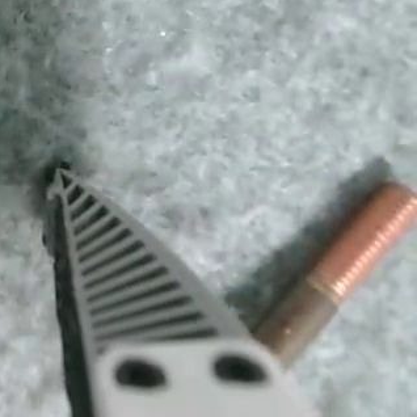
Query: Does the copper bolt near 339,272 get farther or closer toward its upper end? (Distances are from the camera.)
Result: farther
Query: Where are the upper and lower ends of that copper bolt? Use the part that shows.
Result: 409,189 and 271,352
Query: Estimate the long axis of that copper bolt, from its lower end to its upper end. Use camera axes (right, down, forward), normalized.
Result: [0.64, -0.76, 0.13]
